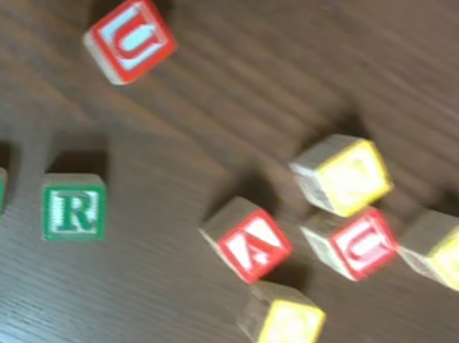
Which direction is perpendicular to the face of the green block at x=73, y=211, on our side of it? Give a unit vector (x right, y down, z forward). (0.37, 0.18, -0.91)
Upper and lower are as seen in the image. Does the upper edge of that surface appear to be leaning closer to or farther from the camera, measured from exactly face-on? closer
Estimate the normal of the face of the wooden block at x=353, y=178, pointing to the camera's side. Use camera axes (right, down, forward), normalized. (0.33, 0.16, -0.93)
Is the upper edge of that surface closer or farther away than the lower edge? closer
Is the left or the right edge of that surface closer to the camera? left
